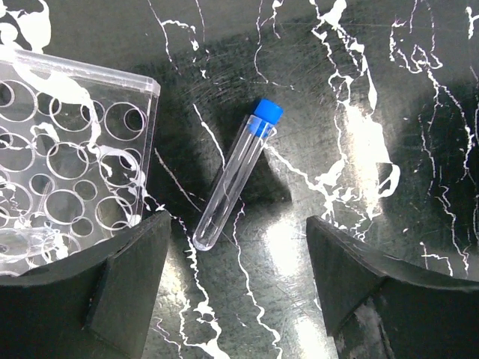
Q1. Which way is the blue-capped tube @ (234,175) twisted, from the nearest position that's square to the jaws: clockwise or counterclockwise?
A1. clockwise

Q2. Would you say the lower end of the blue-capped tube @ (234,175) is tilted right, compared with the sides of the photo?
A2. no

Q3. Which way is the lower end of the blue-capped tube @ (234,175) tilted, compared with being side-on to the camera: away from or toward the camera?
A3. away

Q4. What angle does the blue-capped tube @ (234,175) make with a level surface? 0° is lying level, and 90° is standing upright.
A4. 2 deg

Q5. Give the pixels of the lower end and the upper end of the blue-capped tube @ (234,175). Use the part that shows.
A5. (199,250) and (269,99)

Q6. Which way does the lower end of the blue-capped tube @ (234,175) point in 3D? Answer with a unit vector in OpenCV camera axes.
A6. [-0.42, 0.89, 0.18]

